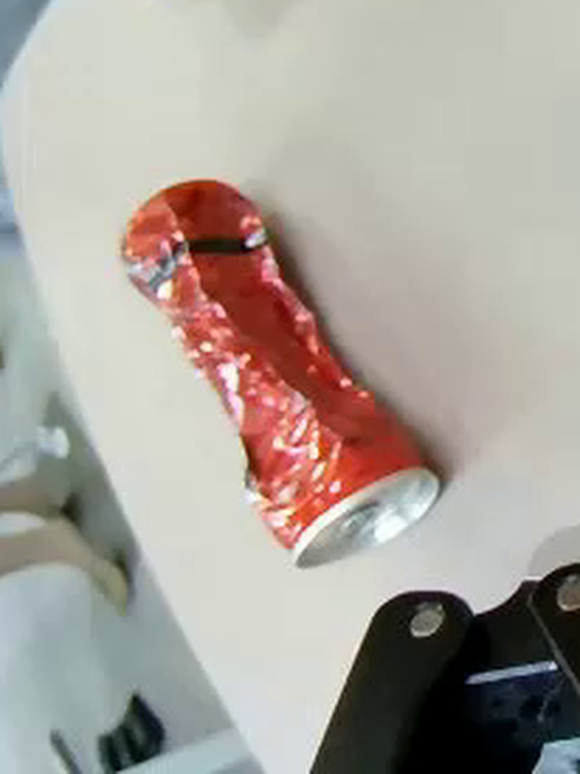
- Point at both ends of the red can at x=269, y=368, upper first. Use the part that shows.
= x=176, y=182 and x=376, y=546
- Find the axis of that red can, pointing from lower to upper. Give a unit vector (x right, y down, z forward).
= x=-0.45, y=-0.80, z=0.39
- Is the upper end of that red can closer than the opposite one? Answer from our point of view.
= nope
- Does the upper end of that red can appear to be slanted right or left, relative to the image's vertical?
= left
